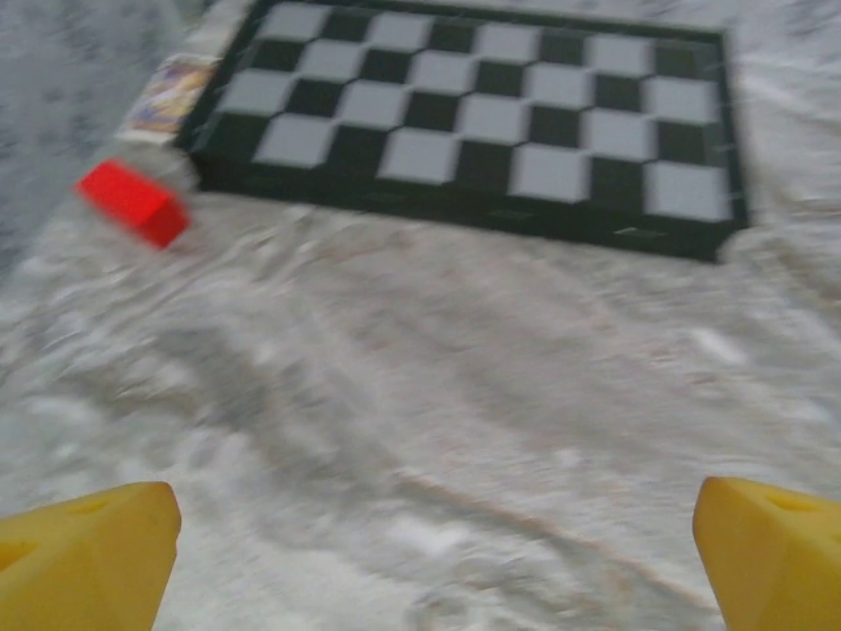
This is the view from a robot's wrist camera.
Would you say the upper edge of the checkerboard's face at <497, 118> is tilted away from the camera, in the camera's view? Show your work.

Normal (right, down, forward): x=-0.02, y=-0.47, z=-0.88
Result: Yes

